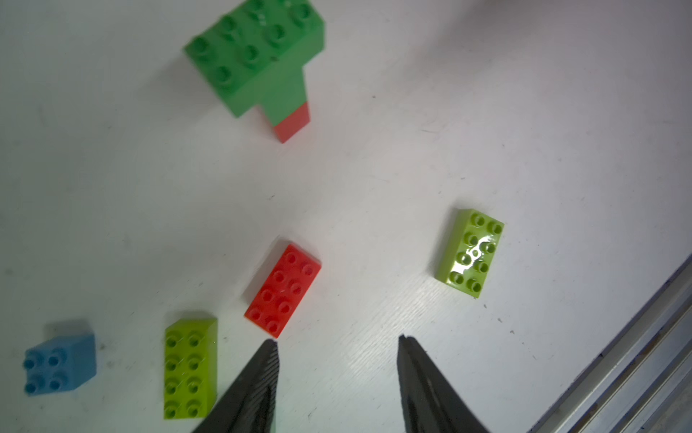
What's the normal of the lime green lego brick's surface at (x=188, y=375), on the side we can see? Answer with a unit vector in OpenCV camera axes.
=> x=0.10, y=-0.03, z=-0.99
